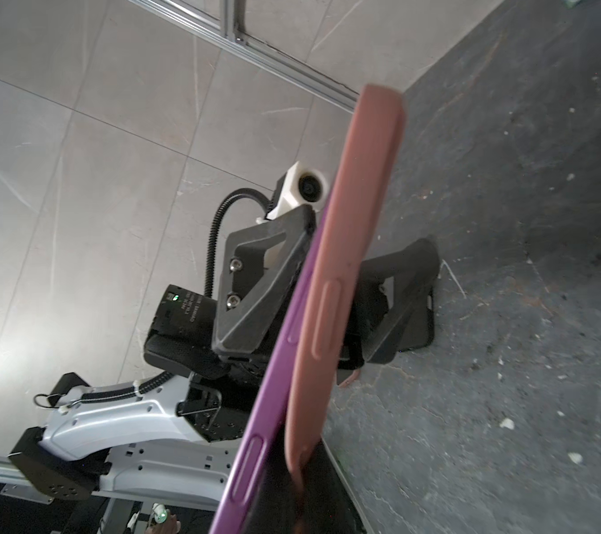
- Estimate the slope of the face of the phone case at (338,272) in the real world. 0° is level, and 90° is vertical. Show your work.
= Normal (right, down, forward): [0.07, 0.05, -1.00]
Up: [-0.92, -0.30, -0.24]
Result: 81°
